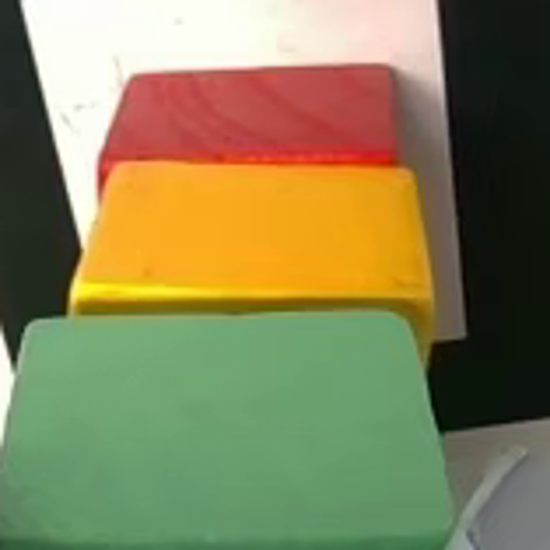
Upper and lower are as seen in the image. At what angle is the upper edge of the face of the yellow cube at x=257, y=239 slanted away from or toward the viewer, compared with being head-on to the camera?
65° away

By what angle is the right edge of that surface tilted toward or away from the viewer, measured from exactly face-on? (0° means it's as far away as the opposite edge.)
3° away

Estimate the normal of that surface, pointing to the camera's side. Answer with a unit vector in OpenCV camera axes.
x=0.03, y=-0.90, z=-0.44

